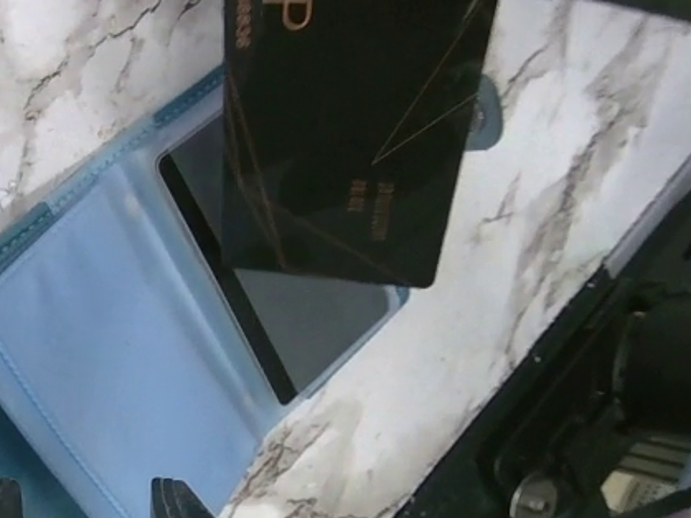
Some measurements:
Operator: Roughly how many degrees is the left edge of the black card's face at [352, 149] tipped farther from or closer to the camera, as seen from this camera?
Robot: farther by 6°
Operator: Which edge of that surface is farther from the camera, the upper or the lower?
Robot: lower
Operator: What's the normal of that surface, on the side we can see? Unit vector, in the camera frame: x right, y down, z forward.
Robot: x=-0.12, y=0.45, z=-0.88
